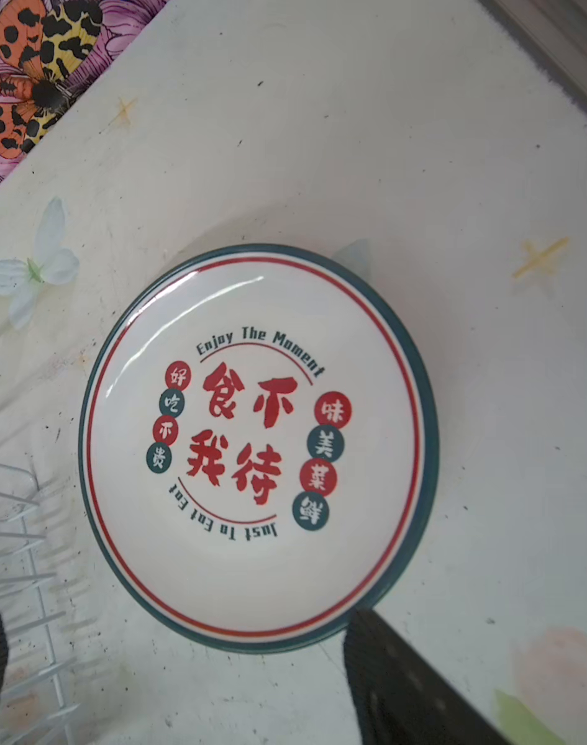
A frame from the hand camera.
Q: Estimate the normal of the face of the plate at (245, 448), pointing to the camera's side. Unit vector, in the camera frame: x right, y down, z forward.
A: x=-0.25, y=-0.18, z=-0.95
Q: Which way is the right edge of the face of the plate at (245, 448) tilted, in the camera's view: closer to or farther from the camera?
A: Closer to the camera
